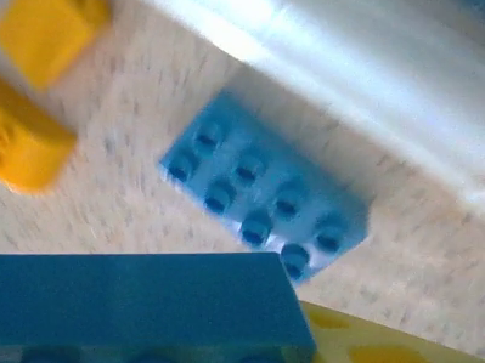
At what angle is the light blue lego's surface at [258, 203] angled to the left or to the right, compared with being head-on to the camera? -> 10° to the left
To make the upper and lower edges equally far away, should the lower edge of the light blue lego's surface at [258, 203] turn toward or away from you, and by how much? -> turn it 23° toward me
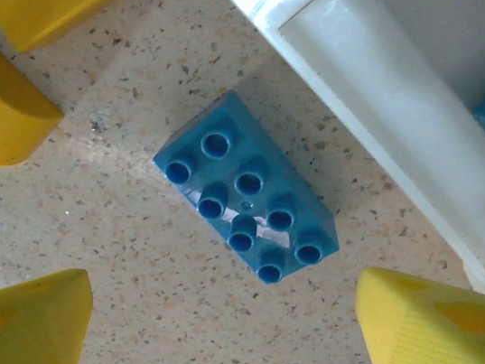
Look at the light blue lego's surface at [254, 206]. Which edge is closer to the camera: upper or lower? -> the upper edge
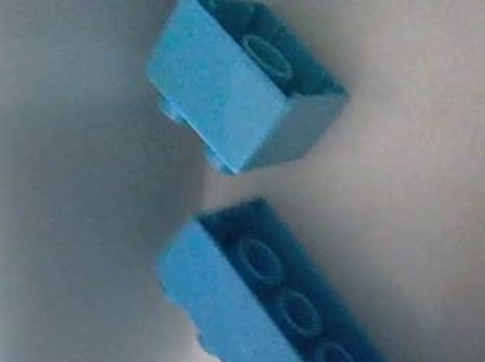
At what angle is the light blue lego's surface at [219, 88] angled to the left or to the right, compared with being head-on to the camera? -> 32° to the left
